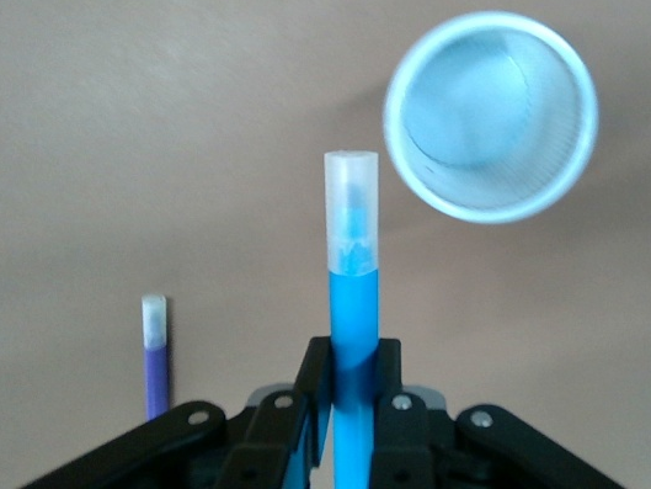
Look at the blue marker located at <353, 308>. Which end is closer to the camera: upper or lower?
upper
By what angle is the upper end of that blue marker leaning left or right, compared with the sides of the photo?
1 deg left
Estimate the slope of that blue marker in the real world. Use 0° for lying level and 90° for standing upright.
5 deg
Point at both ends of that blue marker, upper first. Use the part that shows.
<350, 151> and <357, 488>
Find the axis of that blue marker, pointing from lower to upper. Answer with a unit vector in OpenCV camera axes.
(-0.04, -0.96, -0.27)
